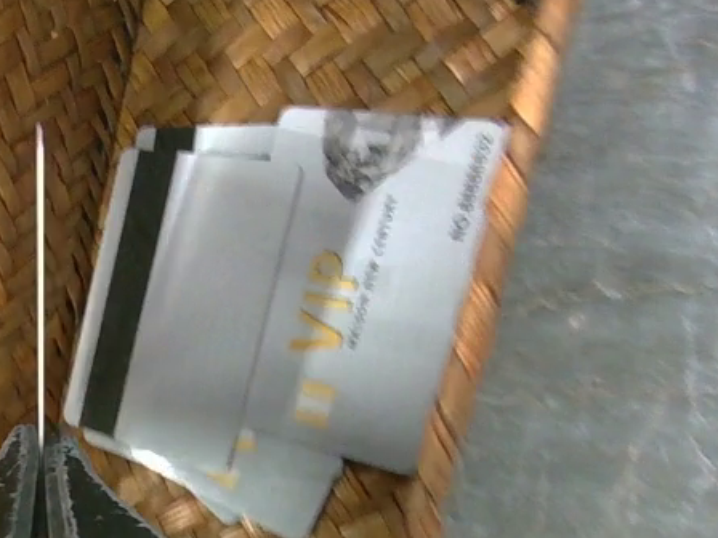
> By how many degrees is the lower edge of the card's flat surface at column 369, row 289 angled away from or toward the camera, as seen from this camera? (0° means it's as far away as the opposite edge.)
7° toward the camera
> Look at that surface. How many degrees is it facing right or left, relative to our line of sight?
6° left
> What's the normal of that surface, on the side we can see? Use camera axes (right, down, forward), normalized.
(-0.11, -0.14, -0.98)
